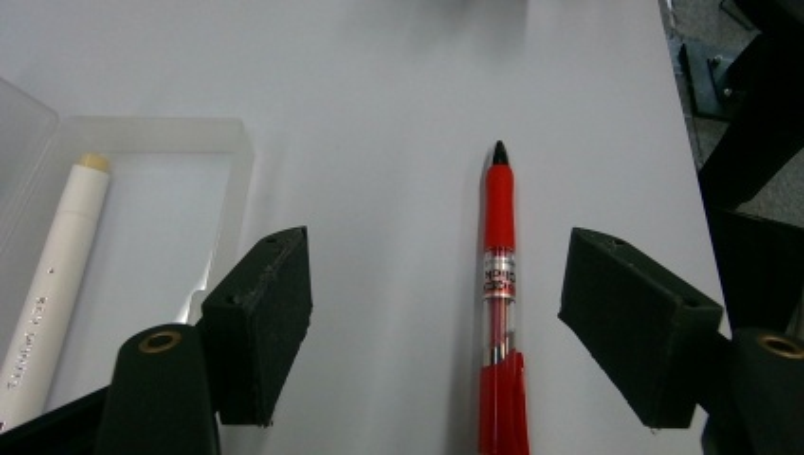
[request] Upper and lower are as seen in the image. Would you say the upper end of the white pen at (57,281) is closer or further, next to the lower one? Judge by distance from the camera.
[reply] Further.
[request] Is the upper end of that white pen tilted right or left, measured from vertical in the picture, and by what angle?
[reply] Right by 16 degrees.
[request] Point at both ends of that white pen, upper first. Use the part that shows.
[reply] (93,153) and (13,430)
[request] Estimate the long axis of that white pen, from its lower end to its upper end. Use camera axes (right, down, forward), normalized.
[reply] x=-0.13, y=-0.87, z=0.47
